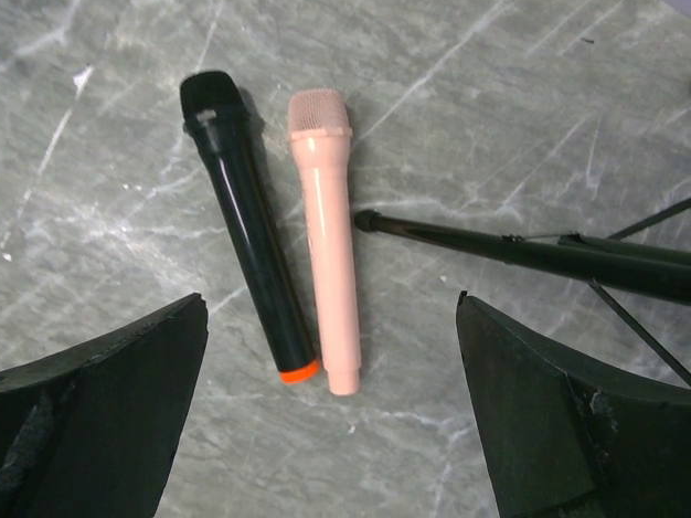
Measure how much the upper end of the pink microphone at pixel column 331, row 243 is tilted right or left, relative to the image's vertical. Left by 7°
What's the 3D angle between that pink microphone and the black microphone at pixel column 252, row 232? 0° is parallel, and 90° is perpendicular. 10°
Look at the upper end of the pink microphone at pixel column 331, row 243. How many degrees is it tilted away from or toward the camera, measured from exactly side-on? Toward by 12°
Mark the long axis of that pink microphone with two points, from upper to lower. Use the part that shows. column 313, row 89 and column 348, row 395
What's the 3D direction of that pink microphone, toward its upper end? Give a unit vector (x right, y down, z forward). [-0.10, -0.97, -0.22]
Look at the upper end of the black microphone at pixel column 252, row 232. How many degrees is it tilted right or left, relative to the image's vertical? Left by 18°
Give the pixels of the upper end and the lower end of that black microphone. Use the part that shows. column 200, row 72 and column 301, row 381
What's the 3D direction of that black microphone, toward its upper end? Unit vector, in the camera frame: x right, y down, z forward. [-0.28, -0.94, -0.20]
